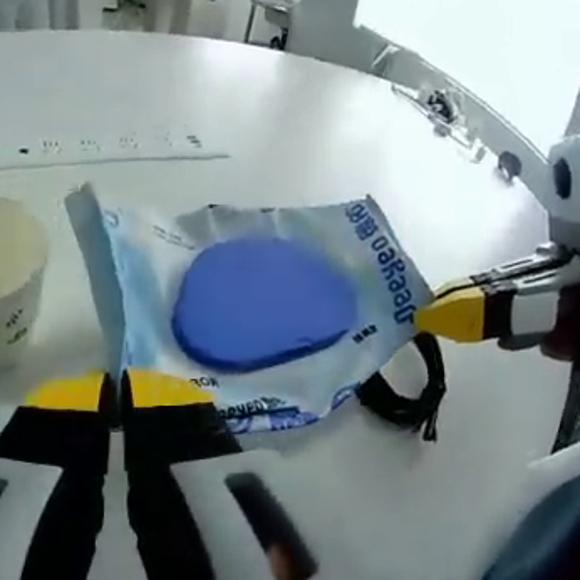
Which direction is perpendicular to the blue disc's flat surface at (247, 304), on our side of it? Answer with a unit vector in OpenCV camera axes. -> (0.49, -0.52, -0.70)
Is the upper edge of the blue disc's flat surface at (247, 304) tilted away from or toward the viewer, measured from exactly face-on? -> Away.
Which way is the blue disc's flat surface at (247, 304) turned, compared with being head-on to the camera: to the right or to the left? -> Right.
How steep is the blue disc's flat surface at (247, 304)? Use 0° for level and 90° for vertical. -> 6°.
